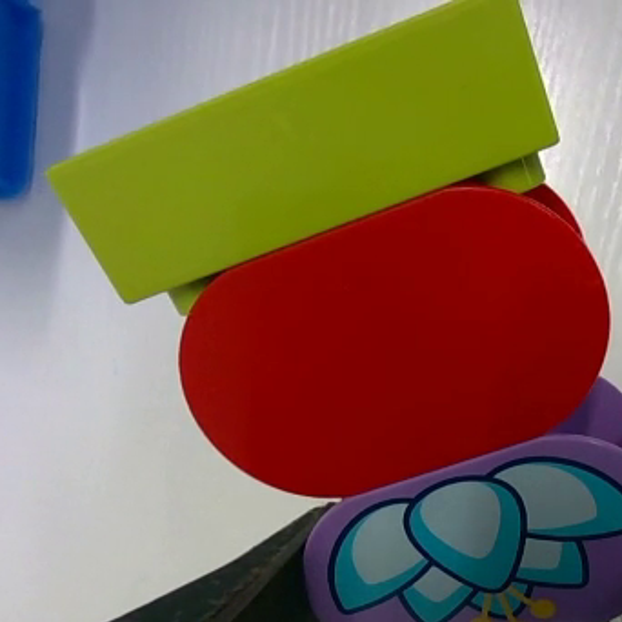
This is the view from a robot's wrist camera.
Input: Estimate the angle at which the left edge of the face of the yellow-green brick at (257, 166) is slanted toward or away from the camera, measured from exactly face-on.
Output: Away by 16°
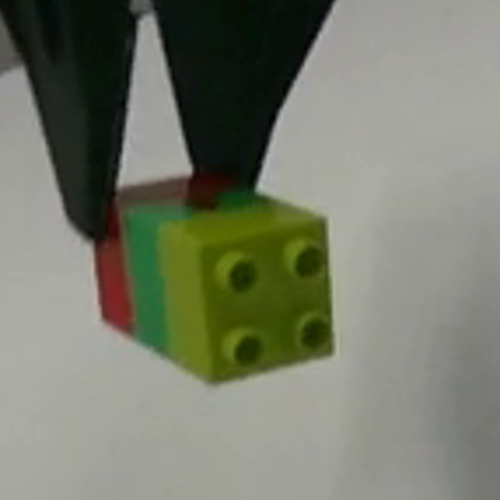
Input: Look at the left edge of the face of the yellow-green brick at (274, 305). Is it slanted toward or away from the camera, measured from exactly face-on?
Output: Toward
